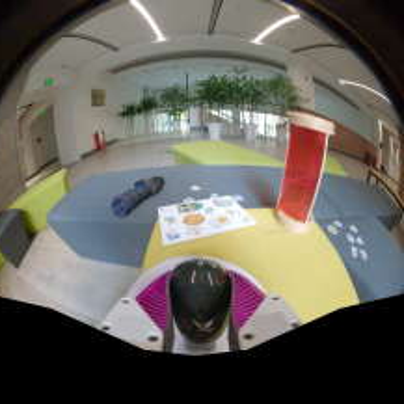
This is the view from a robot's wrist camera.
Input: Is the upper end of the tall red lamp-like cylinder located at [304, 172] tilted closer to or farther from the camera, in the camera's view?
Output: closer
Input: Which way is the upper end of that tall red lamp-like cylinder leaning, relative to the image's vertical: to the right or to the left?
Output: right
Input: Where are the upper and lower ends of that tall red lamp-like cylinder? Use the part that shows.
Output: [310, 115] and [287, 229]
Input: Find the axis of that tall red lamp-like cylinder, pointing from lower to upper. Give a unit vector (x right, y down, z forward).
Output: x=-0.05, y=-0.83, z=-0.55
